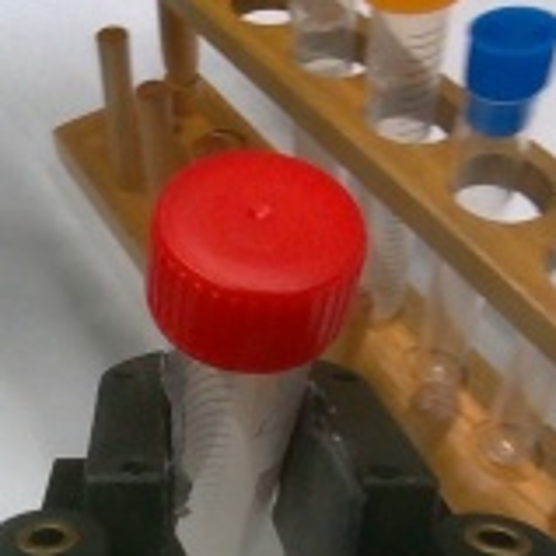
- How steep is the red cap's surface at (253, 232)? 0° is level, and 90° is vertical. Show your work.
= Normal (right, down, forward): x=0.14, y=-0.66, z=-0.74
Up: x=0.06, y=-0.67, z=-0.74
Result: 5°.
